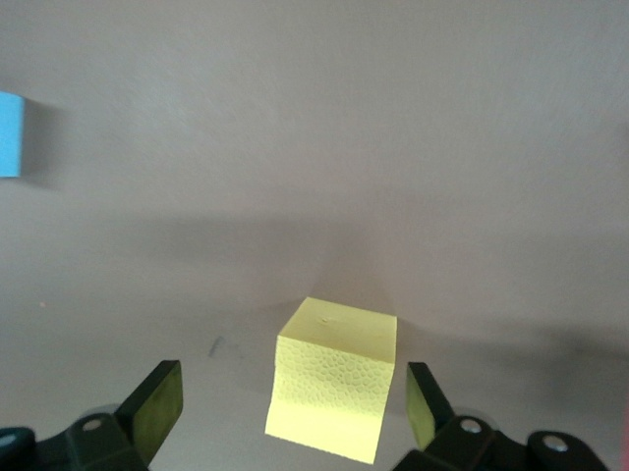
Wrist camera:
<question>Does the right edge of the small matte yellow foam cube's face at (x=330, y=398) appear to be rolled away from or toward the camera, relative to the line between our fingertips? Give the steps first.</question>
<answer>Normal (right, down, forward): [-0.27, 0.12, -0.95]
Line between the fingertips: [1.00, -0.02, -0.01]
Result: toward</answer>
